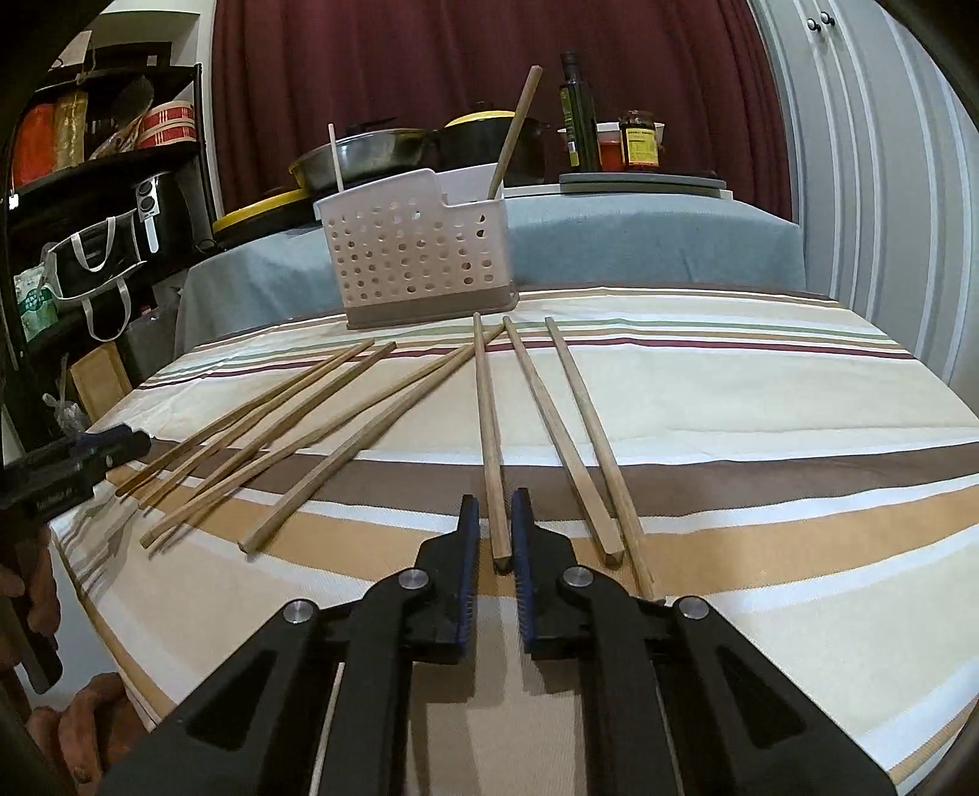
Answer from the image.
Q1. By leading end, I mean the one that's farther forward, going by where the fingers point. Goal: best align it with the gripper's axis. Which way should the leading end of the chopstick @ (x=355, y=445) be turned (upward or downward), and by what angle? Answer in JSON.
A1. {"turn": "down", "degrees": 20}

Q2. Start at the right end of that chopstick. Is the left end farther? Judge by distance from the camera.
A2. no

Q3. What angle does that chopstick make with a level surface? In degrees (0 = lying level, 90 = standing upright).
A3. 1 deg

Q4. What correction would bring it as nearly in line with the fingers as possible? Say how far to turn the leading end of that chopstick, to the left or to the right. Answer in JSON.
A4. {"turn": "left", "degrees": 28}

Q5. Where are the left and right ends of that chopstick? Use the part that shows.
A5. (x=241, y=549) and (x=475, y=346)

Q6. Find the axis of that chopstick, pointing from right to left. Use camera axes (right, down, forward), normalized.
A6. (-0.46, 0.48, -0.75)

